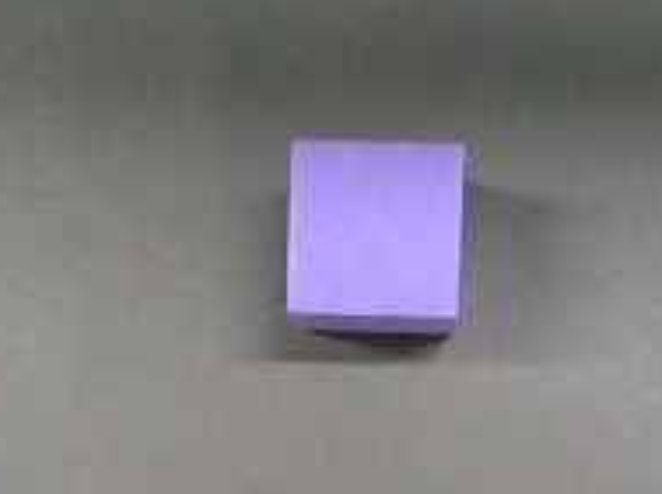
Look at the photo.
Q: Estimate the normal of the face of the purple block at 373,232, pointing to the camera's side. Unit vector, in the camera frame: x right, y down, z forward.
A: x=-0.01, y=-0.11, z=-0.99
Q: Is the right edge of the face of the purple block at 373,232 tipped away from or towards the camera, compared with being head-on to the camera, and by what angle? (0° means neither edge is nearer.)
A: 1 degree away from the camera
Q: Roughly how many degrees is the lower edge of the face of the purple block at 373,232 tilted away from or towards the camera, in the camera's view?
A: 7 degrees towards the camera
